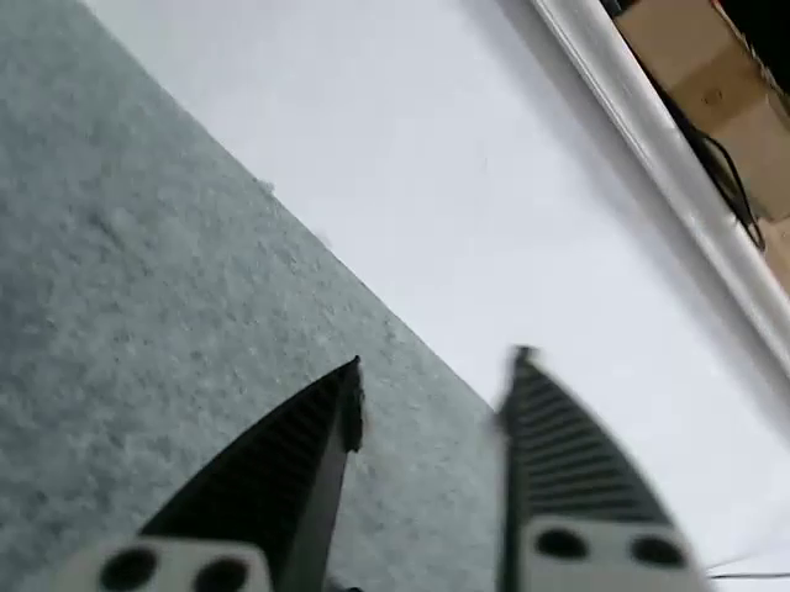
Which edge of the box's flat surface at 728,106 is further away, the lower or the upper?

Lower

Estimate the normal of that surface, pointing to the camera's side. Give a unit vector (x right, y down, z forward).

(-0.16, 0.55, -0.82)

